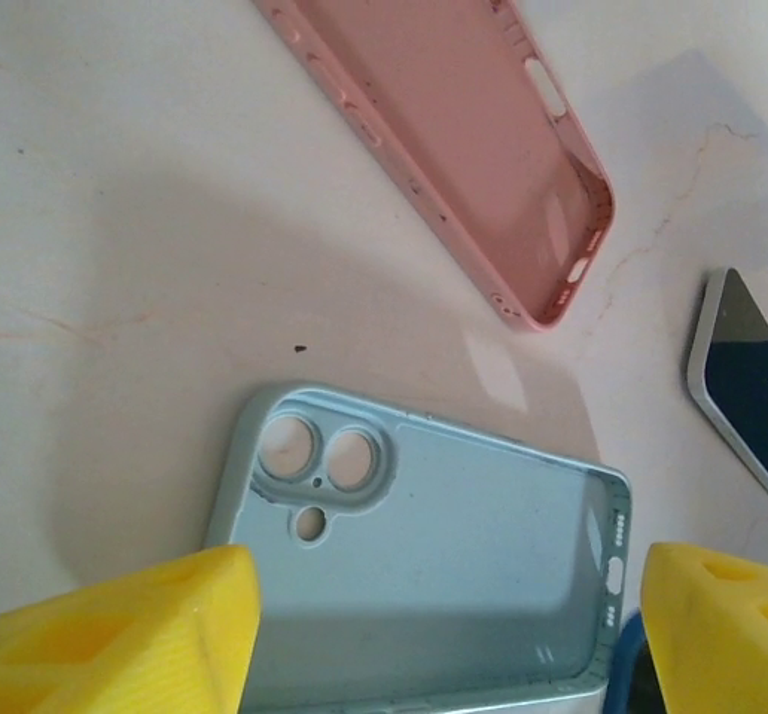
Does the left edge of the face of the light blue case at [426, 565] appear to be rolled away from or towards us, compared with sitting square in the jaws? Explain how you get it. Normal (right, down, forward): (0.58, -0.06, -0.81)
Line between the fingertips: (0.99, -0.02, -0.11)
Result: Towards.
